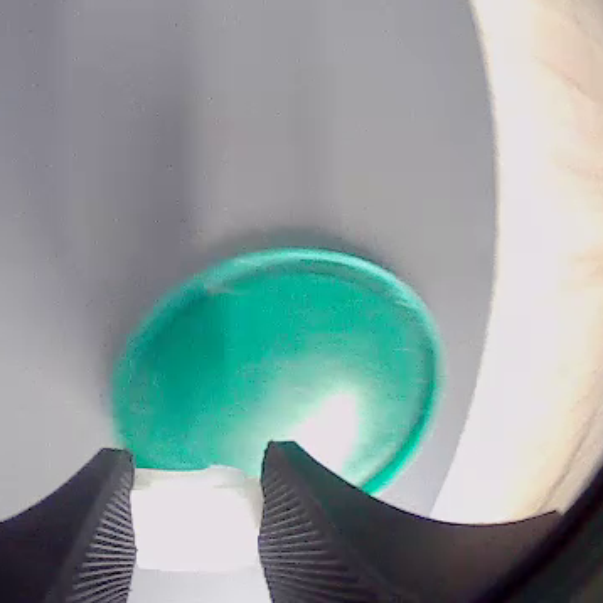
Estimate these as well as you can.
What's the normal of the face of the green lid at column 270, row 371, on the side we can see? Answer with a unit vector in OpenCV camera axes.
(0.17, 0.19, -0.97)
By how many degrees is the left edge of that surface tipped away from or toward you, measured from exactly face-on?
7 degrees toward me
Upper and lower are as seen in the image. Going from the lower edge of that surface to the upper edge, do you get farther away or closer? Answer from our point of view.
closer
